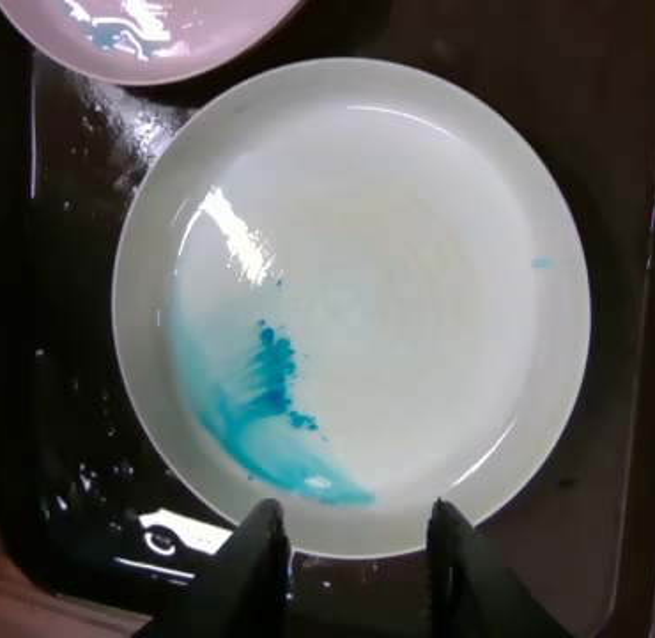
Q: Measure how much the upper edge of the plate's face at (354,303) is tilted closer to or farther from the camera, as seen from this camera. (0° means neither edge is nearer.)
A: 5 degrees closer
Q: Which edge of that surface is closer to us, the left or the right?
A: right
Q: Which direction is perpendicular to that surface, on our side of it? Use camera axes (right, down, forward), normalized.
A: [-0.32, 0.10, -0.94]
